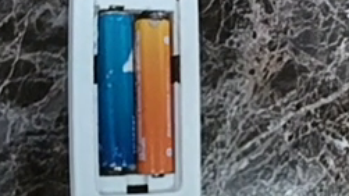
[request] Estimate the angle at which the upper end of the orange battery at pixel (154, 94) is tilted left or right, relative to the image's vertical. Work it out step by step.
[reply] Ends: upper (153, 14); lower (155, 174)
Result: 1° left
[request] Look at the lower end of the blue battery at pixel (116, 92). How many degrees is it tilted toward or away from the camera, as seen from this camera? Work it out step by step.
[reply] Ends: lower (118, 174); upper (116, 11)
Axis, upper to lower (right, down, forward): (0.02, 1.00, -0.04)
Result: 3° toward the camera
